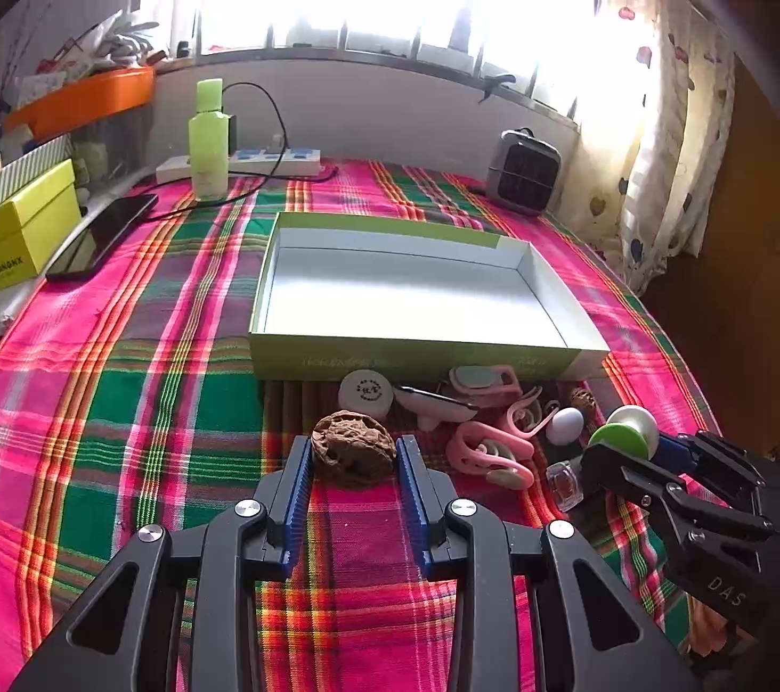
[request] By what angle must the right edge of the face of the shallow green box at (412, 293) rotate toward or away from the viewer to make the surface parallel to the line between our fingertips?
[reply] Turn it toward the viewer by 6 degrees.
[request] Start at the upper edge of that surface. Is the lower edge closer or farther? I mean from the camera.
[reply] Closer.
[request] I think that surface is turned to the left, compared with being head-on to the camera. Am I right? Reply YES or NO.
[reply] NO
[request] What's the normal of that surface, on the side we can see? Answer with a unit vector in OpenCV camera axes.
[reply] [0.21, -0.67, -0.71]
